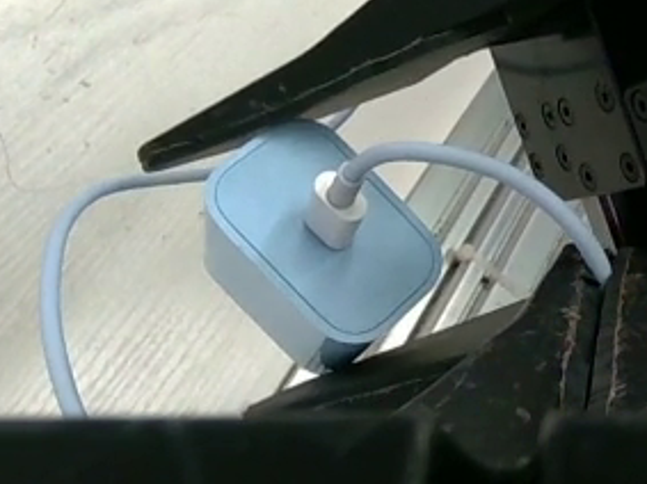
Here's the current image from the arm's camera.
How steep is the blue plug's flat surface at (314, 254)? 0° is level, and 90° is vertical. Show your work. Normal (right, down, forward): x=0.34, y=-0.29, z=-0.89
Up: x=0.48, y=-0.10, z=-0.87
Result: 13°.
